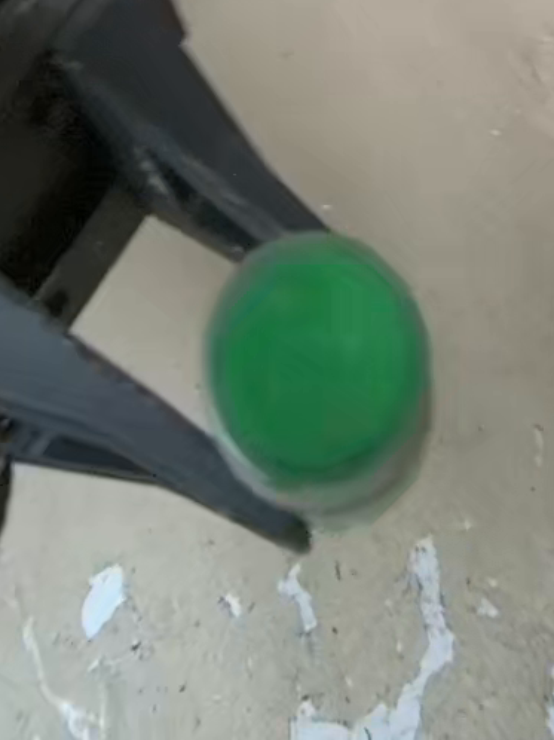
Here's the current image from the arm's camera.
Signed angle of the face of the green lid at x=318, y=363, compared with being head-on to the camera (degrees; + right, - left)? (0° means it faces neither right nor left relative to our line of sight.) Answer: -6
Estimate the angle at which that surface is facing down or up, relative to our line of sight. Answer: Up by 16°
